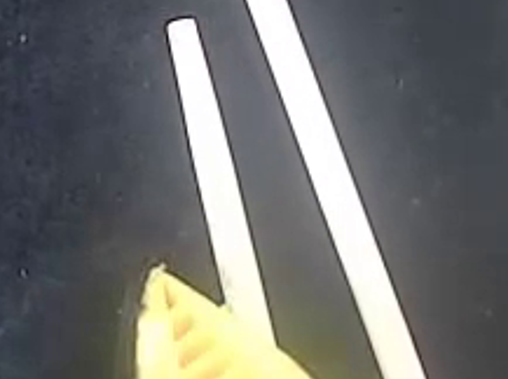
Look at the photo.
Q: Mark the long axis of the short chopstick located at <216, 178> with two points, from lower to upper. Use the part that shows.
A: <254, 339> and <179, 19>
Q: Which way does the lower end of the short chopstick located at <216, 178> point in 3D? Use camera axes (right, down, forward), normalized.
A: (0.23, 0.96, -0.14)
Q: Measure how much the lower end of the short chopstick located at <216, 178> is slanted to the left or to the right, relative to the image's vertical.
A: right by 13°
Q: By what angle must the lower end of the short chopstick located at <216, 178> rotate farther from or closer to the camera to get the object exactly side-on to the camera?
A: turn it farther from the camera by 9°
